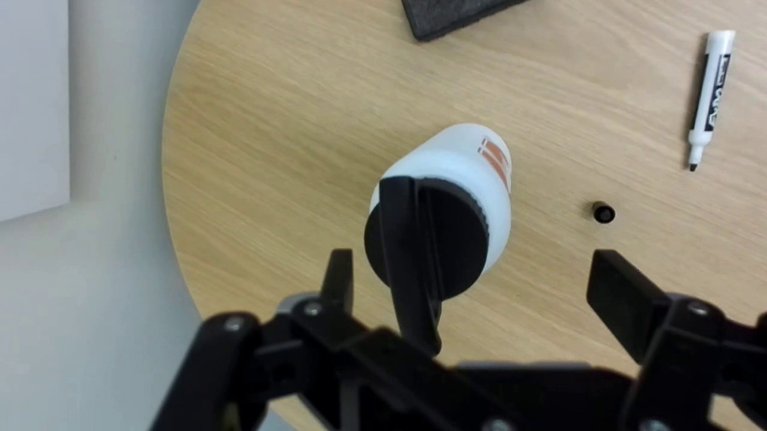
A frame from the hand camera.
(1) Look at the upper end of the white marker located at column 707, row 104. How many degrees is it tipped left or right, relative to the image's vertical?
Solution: right by 12°
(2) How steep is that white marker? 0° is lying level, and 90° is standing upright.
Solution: 1°
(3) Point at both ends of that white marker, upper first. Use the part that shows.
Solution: column 723, row 30 and column 693, row 171
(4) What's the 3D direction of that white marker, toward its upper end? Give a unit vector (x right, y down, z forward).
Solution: x=-0.01, y=-0.95, z=-0.31
